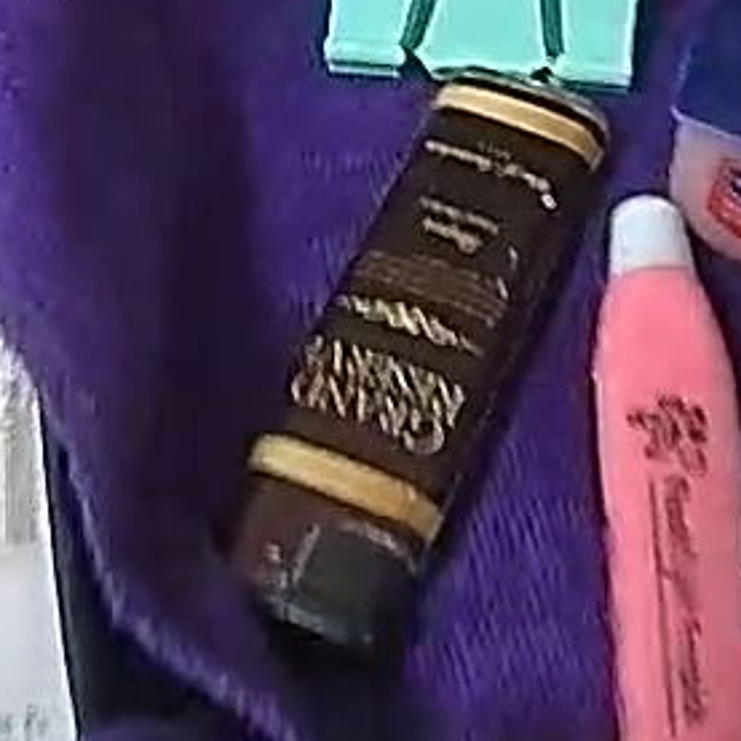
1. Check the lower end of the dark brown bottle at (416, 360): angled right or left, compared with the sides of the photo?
left
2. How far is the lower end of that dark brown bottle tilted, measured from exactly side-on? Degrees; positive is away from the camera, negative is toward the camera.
-30
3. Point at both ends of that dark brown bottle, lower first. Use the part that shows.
(293, 639) and (542, 84)
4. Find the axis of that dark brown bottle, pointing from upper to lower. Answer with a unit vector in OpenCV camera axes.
[-0.37, 0.80, -0.47]
